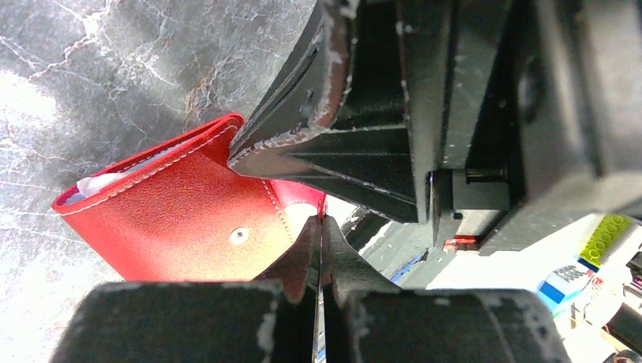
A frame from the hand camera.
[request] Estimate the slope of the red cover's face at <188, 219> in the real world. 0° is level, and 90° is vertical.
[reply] 4°
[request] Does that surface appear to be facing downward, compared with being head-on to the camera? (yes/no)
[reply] yes
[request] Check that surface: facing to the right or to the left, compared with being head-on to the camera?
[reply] right
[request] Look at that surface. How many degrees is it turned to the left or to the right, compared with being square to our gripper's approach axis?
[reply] 33° right
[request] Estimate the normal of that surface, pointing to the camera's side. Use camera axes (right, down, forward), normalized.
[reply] x=0.51, y=0.40, z=-0.76
